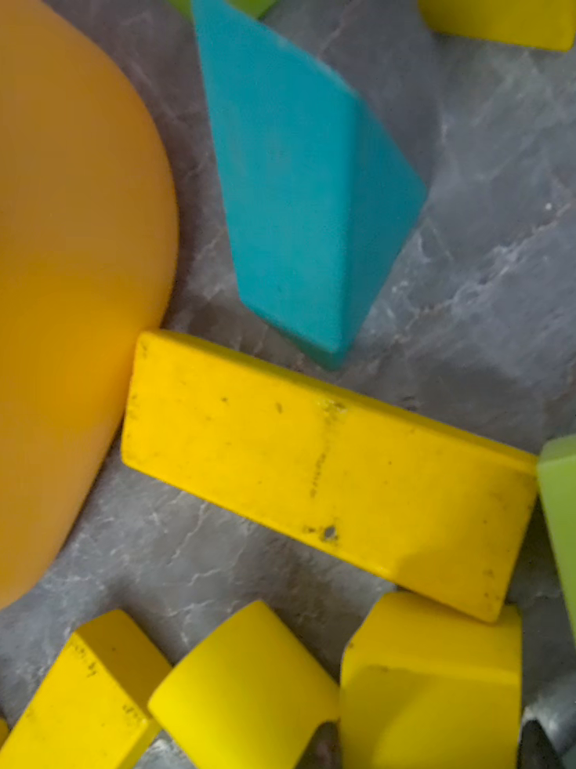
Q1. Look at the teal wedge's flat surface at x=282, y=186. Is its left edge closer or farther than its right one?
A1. farther

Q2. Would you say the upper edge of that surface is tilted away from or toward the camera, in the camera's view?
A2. toward

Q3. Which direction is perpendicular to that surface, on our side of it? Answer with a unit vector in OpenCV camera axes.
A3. x=-0.64, y=0.63, z=-0.44

